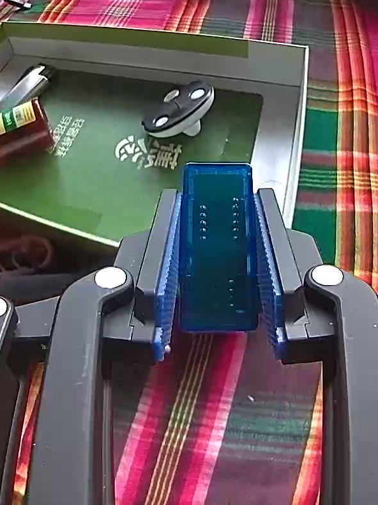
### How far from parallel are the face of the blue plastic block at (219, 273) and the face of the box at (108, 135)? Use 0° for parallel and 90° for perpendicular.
20°

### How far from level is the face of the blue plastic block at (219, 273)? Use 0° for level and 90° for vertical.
21°

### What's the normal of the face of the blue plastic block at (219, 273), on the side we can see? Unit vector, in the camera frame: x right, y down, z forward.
x=-0.14, y=-0.04, z=-0.99

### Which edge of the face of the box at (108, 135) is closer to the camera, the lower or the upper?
lower

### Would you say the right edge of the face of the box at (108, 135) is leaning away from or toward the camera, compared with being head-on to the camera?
toward

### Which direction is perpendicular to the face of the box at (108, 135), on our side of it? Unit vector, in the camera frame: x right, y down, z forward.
x=-0.09, y=-0.37, z=-0.93

